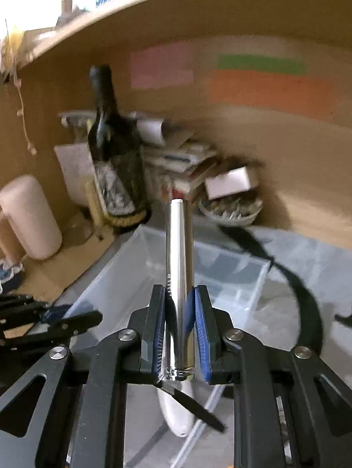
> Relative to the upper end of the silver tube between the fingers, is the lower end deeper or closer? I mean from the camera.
Closer
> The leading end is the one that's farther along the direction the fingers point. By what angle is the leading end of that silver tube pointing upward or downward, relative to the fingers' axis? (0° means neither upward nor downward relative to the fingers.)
55° upward
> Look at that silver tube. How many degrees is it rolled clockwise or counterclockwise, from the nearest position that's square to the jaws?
1° clockwise
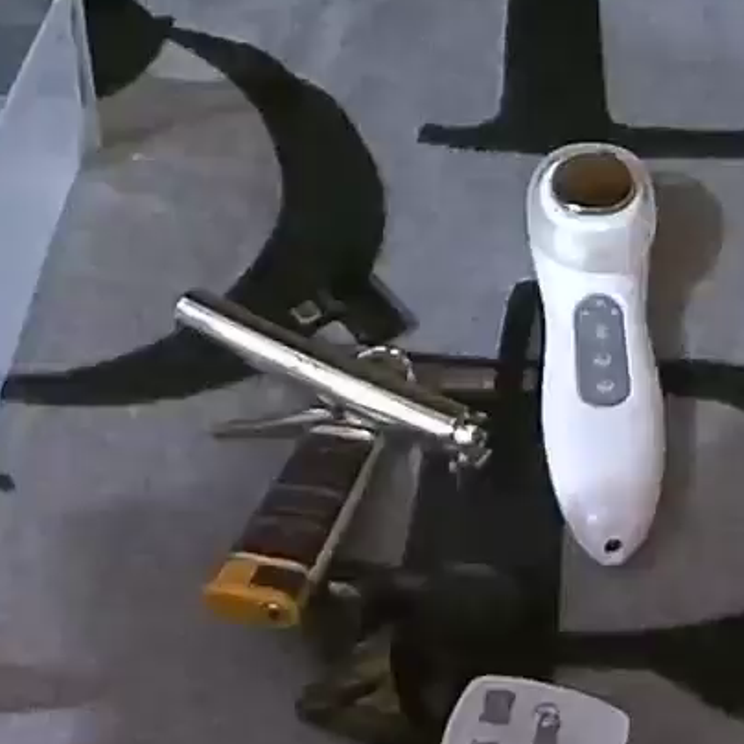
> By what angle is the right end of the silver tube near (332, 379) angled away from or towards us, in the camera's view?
26° towards us
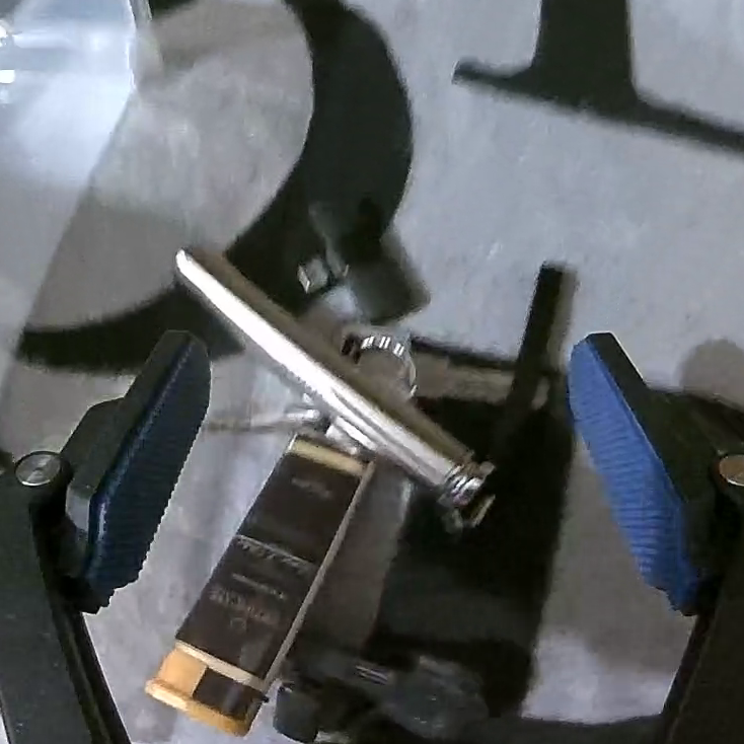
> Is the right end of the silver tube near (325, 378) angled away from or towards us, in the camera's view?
Towards us
